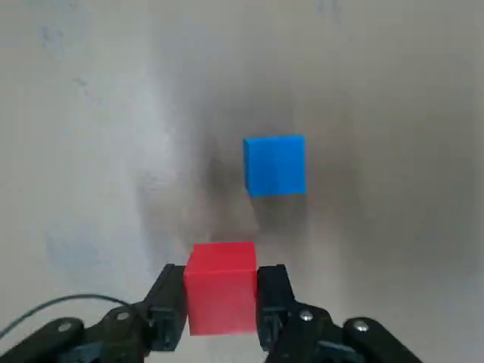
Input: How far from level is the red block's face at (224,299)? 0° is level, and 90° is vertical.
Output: 3°
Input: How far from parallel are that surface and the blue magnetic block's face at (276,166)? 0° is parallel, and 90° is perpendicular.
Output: 4°
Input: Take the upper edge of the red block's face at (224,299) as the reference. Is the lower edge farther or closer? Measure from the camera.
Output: Farther
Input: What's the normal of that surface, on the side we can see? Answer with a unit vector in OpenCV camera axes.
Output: (0.04, 0.17, -0.98)
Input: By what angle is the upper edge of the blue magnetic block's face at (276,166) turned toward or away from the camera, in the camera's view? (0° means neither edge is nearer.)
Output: Toward by 3°
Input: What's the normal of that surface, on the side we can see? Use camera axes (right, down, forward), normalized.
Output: (0.06, 0.11, -0.99)
